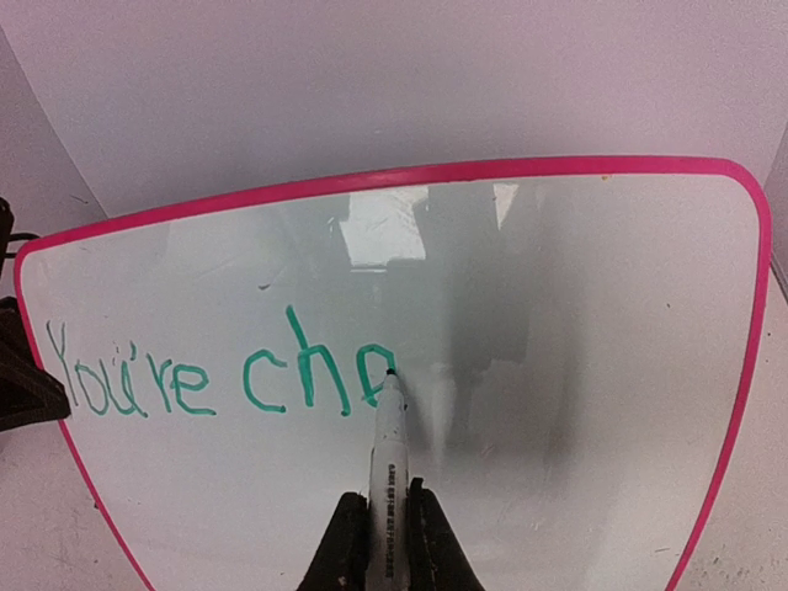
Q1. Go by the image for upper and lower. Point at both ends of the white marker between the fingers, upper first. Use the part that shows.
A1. column 393, row 370 and column 384, row 590

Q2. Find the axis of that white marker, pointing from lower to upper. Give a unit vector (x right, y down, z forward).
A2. x=0.01, y=-0.27, z=0.96

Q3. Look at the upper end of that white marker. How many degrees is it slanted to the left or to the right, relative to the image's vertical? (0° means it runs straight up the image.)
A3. right by 2°

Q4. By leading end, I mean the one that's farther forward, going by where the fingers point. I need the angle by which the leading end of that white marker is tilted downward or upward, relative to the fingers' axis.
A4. down by 10°

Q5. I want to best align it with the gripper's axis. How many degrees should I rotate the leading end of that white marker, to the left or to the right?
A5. turn it left by 2°

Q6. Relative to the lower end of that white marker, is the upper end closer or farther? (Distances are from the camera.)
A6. farther

